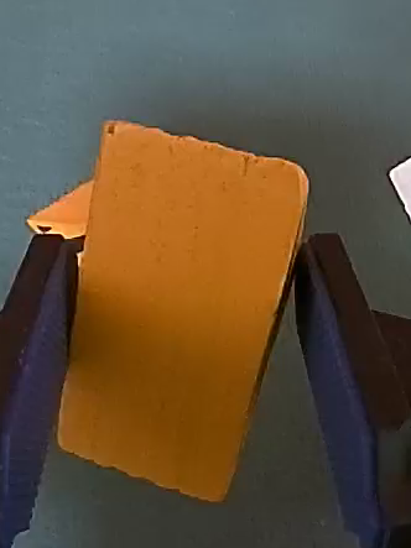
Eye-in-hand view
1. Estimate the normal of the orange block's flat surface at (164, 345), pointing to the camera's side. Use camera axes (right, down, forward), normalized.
(-0.25, 0.38, -0.89)
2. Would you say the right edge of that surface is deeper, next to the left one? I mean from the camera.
No.
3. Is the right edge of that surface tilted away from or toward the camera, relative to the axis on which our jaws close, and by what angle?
Toward the camera by 16 degrees.
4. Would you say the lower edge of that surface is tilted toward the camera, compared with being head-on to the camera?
No.
